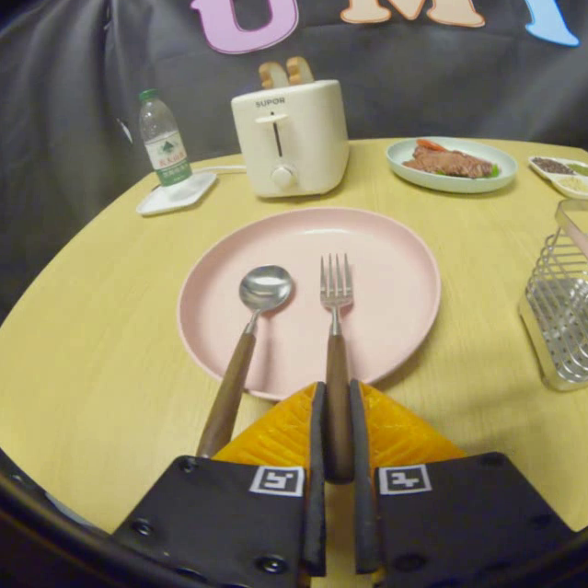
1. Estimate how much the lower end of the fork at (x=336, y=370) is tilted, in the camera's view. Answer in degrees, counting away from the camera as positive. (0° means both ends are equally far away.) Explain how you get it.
Ends: lower (x=340, y=483); upper (x=334, y=254)
Axis, upper to lower (right, down, forward): [-0.11, 0.45, -0.88]
Result: -59
